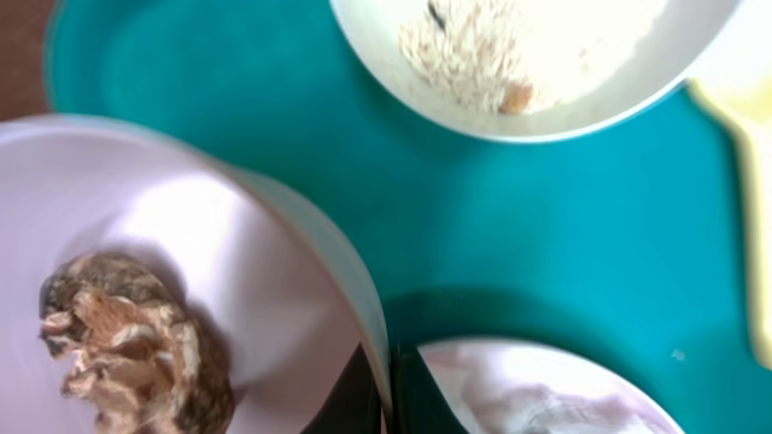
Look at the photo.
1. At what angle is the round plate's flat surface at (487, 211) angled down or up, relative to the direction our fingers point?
up by 13°
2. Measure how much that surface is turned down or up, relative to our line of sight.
down by 12°
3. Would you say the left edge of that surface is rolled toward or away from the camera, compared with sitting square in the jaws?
away
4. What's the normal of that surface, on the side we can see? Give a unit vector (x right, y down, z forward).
[-0.15, 0.22, -0.96]
